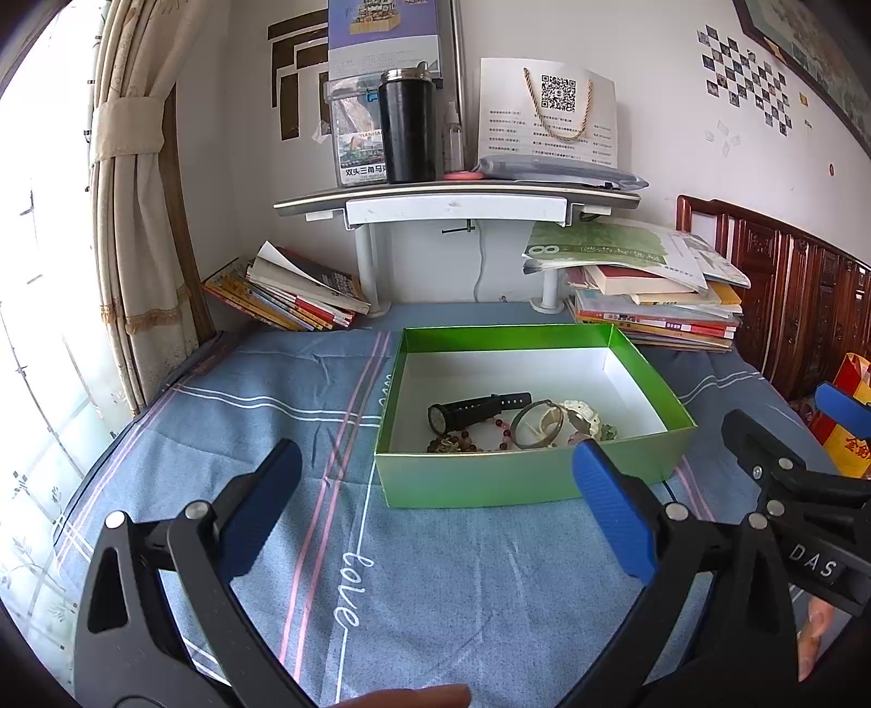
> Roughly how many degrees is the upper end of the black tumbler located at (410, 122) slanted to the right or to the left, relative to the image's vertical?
to the left by 5°
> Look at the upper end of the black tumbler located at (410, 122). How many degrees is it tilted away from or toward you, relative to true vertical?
toward me by 2°
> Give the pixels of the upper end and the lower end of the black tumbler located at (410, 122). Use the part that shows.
(405, 63) and (415, 183)
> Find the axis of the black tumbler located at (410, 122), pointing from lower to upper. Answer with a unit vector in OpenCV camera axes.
[-0.06, -0.83, -0.55]
